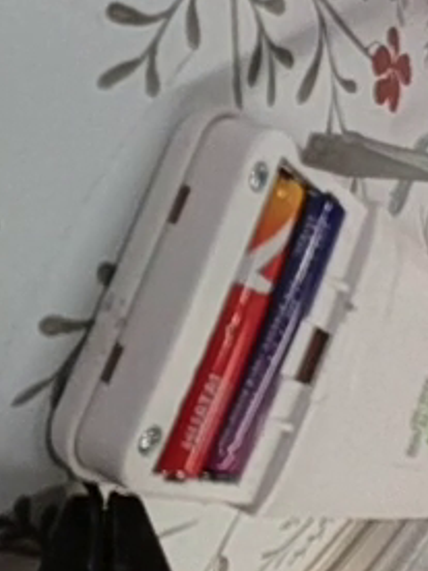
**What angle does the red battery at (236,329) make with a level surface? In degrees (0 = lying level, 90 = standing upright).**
1°

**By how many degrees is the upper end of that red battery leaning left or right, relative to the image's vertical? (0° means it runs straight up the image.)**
Right by 22°

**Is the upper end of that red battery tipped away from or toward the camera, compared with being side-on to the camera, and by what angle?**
Away by 3°

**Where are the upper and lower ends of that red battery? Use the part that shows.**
(294,178) and (172,478)

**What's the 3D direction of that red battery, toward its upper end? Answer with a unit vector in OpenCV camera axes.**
x=0.37, y=-0.92, z=0.09

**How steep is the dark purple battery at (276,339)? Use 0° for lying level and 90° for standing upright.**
0°

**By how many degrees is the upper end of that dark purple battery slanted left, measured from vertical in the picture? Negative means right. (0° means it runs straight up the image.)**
-21

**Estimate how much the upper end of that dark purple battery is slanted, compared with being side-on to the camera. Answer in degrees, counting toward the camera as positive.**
-1

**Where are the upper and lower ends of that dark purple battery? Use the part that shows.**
(328,196) and (218,479)

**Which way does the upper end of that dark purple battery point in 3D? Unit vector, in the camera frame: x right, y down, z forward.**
x=0.36, y=-0.93, z=0.05

